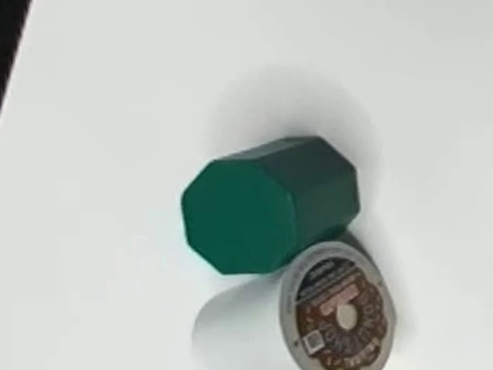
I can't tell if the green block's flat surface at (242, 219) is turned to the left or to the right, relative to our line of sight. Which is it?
to the left
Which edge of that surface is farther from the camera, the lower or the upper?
the lower edge
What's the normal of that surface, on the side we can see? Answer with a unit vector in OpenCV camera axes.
(-0.54, 0.24, -0.81)
